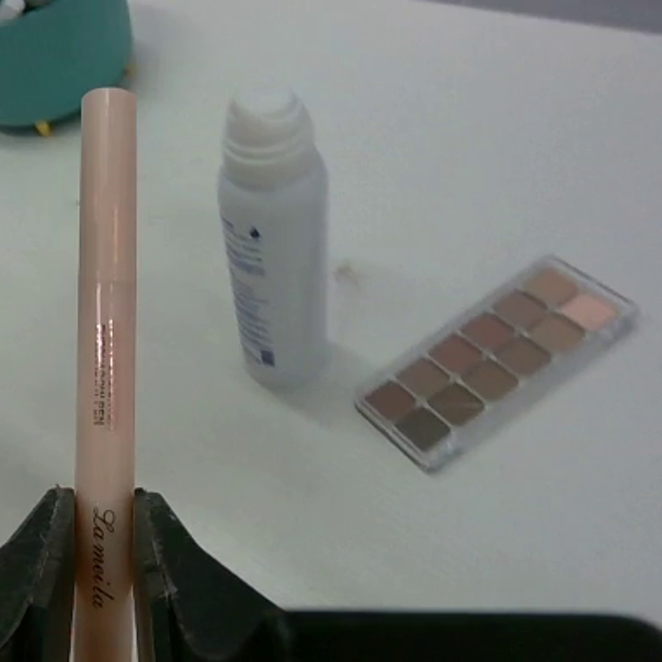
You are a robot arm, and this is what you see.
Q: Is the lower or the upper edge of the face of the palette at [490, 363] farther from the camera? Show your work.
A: Normal (right, down, forward): (0.02, -0.62, -0.79)
Result: The upper edge
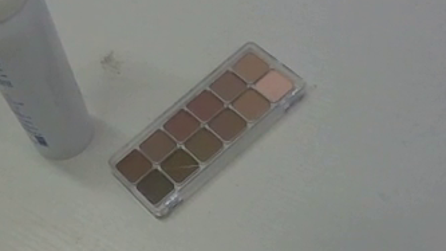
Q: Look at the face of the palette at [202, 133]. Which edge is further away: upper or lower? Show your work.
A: Normal (right, down, forward): (0.03, -0.51, -0.86)
Result: The upper edge
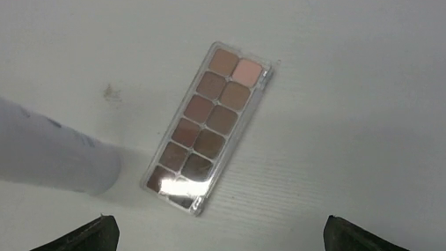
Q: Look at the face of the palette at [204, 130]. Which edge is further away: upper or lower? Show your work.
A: Normal (right, down, forward): (-0.16, -0.27, -0.95)
Result: The upper edge
